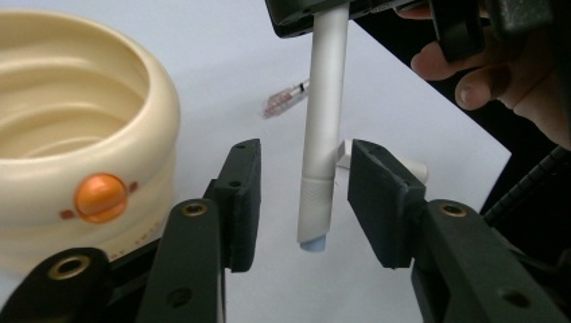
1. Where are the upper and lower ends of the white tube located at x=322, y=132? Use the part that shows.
x=333, y=4 and x=311, y=250
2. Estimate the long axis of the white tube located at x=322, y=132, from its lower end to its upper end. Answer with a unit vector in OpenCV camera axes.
x=0.07, y=-0.98, z=-0.18
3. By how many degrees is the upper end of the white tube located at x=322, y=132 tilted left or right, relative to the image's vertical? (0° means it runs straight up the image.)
5 degrees right
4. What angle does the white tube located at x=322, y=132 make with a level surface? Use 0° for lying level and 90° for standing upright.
44 degrees
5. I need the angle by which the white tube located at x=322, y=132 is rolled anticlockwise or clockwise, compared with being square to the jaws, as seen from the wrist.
4 degrees clockwise
